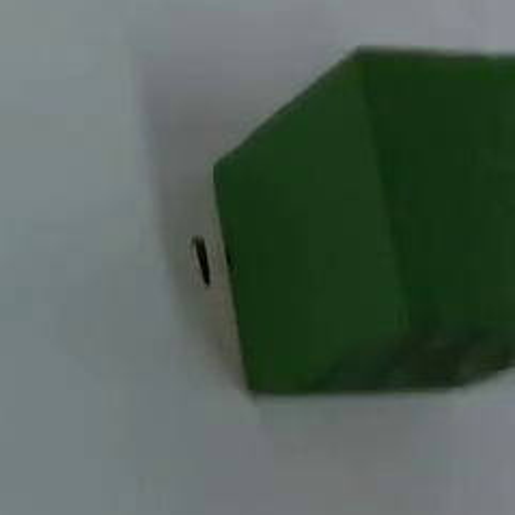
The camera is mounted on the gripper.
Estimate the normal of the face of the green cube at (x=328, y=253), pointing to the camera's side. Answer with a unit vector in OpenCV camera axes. [-0.87, 0.03, -0.49]
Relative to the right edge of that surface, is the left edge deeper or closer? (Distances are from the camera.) Deeper.
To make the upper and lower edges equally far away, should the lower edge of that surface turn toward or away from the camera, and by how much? Turn it 3 deg toward the camera.
